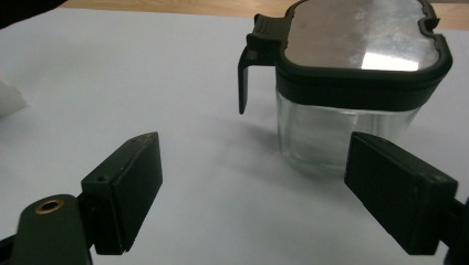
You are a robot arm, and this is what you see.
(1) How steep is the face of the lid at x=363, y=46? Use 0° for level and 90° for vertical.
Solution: 2°
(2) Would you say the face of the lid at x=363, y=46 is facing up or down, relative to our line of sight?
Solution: up
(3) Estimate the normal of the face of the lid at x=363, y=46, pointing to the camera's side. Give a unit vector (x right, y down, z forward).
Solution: (-0.14, -0.57, -0.81)
